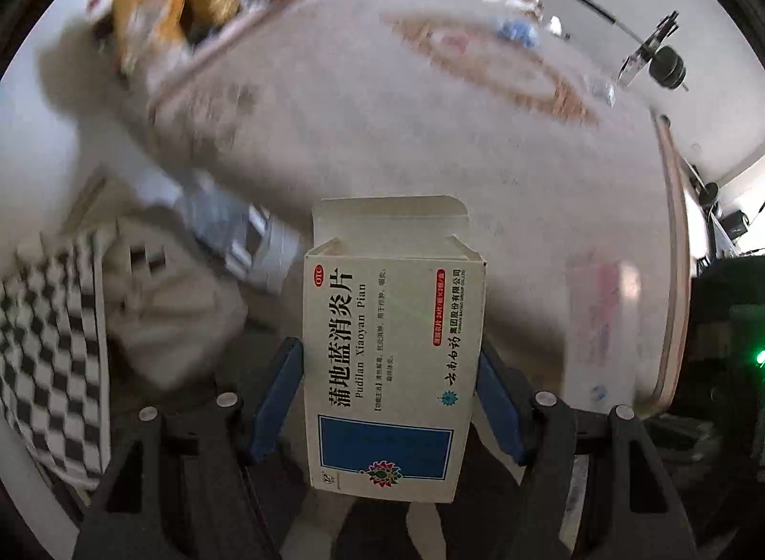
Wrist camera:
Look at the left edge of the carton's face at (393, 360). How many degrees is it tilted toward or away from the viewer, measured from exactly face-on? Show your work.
Normal (right, down, forward): x=-0.15, y=0.00, z=-0.99
Result: Away by 7 deg
